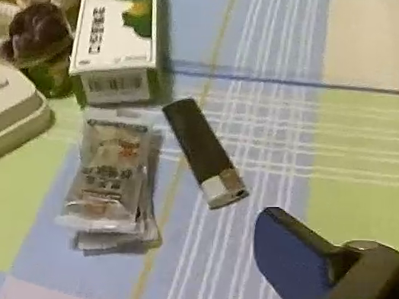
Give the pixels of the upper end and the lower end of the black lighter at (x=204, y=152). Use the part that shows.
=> (x=175, y=99) and (x=233, y=205)
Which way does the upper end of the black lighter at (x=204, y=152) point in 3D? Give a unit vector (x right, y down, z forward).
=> (-0.36, -0.67, 0.65)
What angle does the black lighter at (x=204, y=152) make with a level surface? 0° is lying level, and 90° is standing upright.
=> 4°
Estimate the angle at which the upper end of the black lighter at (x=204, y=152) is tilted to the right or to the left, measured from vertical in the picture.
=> 29° to the left
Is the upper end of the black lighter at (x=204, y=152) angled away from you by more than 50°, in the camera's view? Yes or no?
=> No
